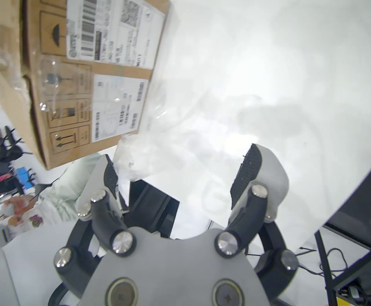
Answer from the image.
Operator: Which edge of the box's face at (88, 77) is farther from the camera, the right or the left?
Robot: The right edge.
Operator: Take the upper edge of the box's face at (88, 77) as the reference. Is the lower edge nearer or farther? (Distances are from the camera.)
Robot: Farther.
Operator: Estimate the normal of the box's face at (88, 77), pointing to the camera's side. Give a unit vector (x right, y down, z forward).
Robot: x=0.80, y=0.56, z=-0.22
